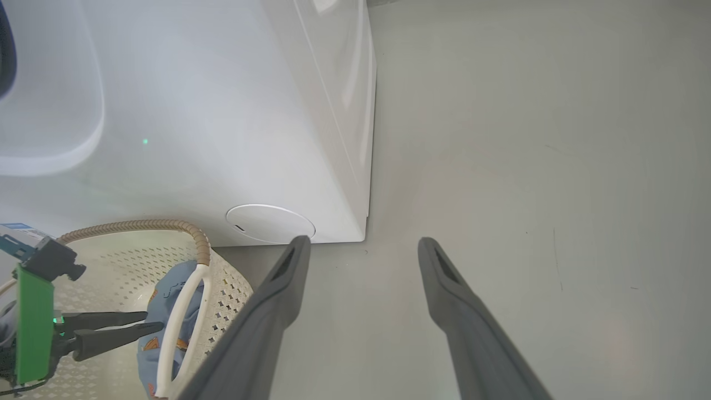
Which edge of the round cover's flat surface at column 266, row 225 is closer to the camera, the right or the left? The right edge.
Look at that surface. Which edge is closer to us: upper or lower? The upper edge.
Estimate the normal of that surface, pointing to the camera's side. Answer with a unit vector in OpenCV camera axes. x=-0.07, y=0.86, z=-0.51
